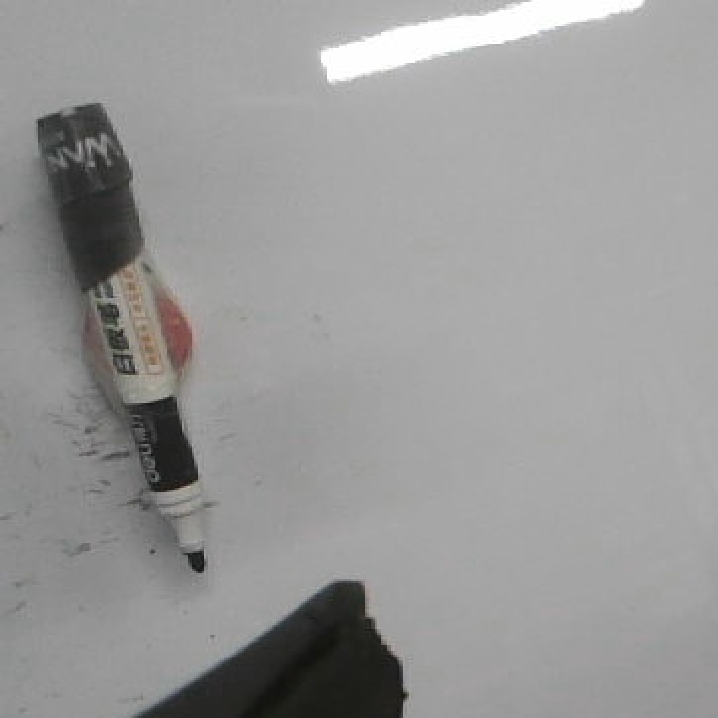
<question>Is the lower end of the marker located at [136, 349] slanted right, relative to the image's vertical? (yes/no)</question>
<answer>yes</answer>
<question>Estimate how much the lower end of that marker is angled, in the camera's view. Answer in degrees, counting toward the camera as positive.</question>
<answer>-11</answer>
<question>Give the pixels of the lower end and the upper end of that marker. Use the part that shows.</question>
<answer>[197, 573] and [69, 106]</answer>
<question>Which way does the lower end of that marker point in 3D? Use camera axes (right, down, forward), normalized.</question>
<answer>[0.17, 0.96, 0.23]</answer>
